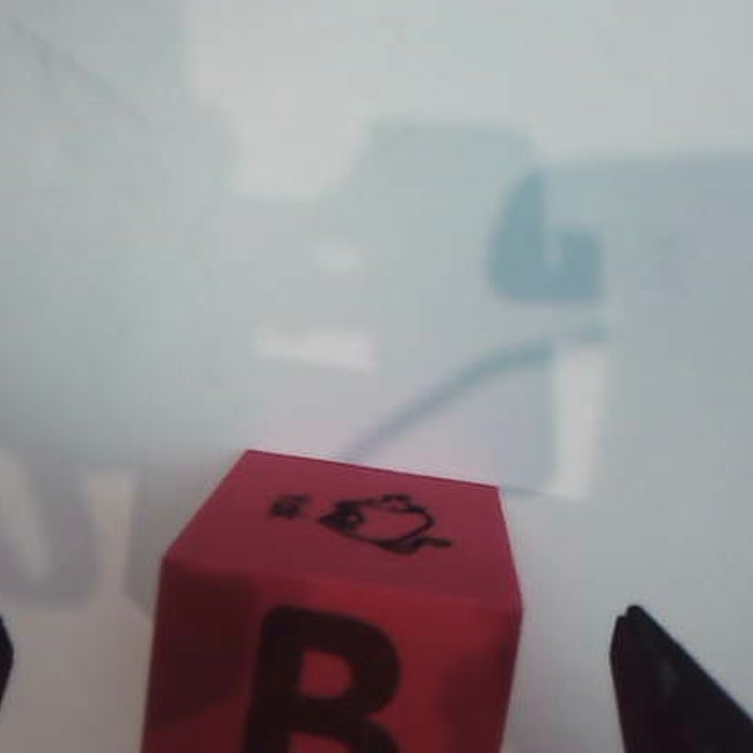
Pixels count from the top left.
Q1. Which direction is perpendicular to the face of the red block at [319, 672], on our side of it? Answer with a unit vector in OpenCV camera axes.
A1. x=-0.07, y=0.19, z=-0.98

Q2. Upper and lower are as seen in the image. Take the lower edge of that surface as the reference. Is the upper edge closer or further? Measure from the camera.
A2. closer

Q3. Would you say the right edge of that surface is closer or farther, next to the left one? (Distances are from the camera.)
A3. closer

